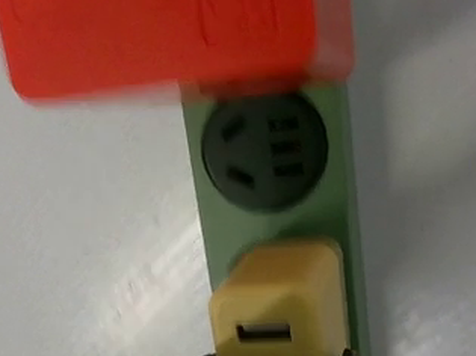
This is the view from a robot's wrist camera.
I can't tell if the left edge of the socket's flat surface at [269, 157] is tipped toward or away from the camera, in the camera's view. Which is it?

Away

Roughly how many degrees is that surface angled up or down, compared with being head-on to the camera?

Down by 6°

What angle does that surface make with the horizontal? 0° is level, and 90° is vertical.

8°

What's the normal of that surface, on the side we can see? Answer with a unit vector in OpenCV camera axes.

[-0.19, 0.14, -0.97]

